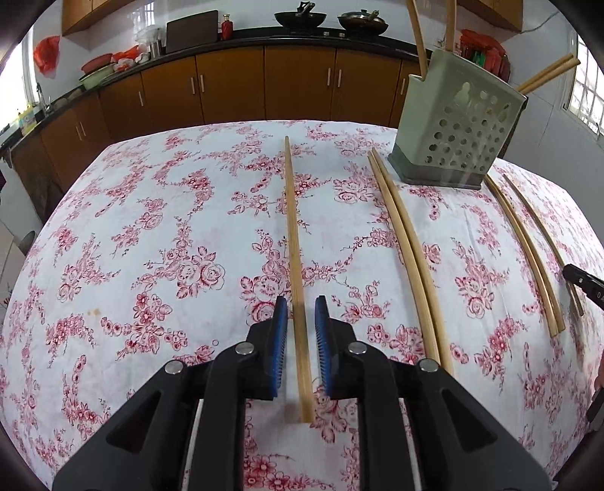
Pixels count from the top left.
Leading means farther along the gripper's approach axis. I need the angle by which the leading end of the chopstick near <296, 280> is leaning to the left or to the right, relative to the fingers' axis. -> 5° left
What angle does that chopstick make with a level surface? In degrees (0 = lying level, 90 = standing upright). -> 0°
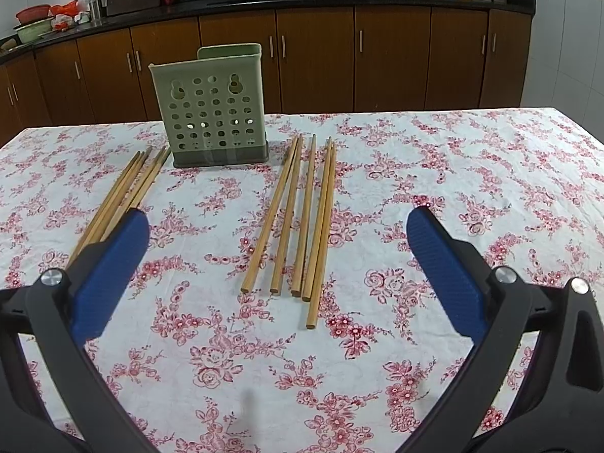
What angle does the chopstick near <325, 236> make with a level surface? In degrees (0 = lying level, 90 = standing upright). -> 1°
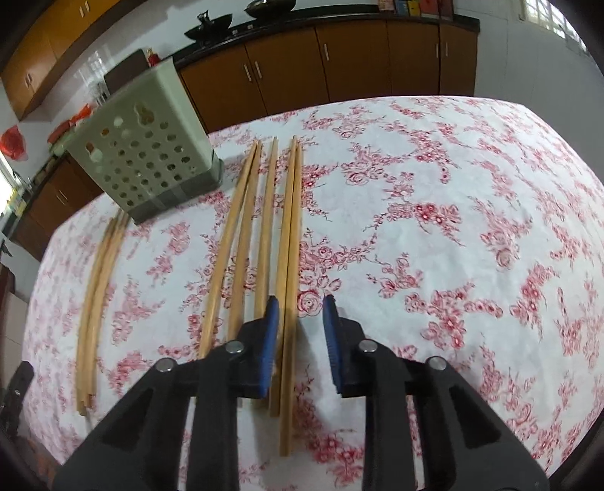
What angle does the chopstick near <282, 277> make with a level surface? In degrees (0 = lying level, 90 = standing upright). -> 2°
